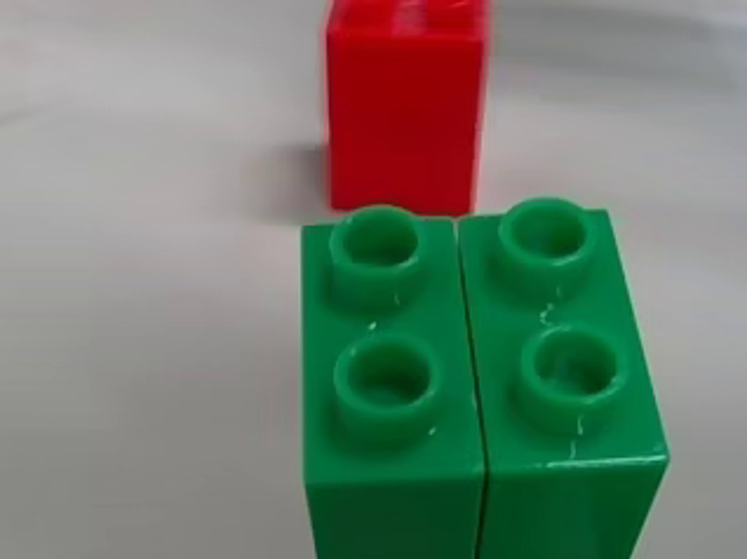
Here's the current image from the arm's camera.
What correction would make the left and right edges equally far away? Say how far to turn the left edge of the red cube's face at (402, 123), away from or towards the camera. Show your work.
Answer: Normal (right, down, forward): (-0.06, 0.47, -0.88)
Result: Turn it towards the camera by 2°
